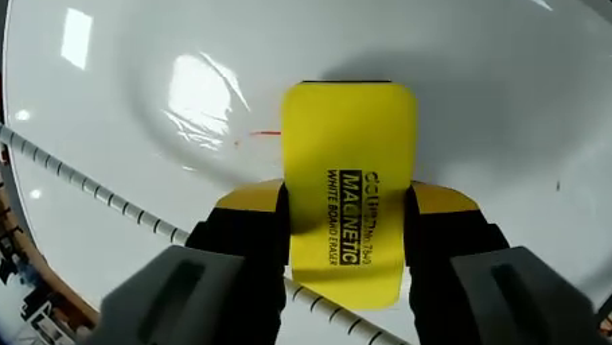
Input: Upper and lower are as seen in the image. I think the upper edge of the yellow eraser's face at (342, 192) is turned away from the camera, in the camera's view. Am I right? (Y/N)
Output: N
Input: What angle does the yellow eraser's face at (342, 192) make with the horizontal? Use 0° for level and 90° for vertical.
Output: 7 degrees
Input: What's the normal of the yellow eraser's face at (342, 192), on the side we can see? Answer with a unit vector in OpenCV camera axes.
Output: x=-0.13, y=0.31, z=-0.94
